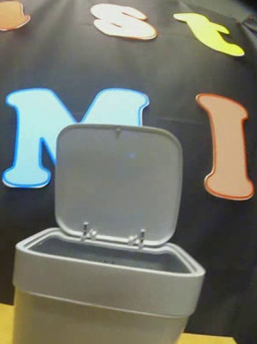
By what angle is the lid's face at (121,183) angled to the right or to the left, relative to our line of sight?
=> 4 deg to the left
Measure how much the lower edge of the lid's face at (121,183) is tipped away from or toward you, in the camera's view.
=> 5 deg away from me
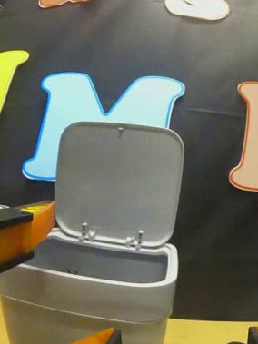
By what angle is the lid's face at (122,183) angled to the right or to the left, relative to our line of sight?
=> 14 deg to the left
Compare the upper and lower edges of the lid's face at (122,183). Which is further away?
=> the lower edge
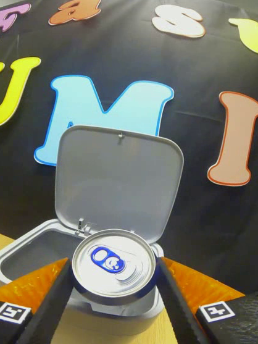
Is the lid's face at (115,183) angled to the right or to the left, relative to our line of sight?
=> to the left
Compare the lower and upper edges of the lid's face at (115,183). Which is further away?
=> the lower edge
